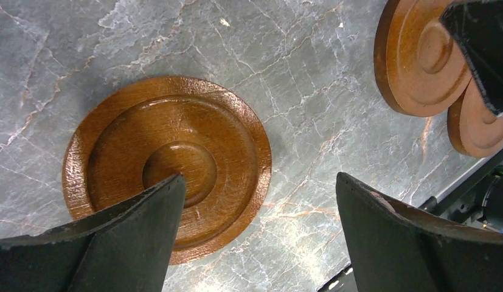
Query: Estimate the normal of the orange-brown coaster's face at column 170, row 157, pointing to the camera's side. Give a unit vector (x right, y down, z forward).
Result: (0.35, 0.23, -0.91)
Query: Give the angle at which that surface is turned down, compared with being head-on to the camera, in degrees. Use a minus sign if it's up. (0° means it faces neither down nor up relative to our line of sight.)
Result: 16
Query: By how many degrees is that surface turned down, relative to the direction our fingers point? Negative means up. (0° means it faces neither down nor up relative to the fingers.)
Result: -36
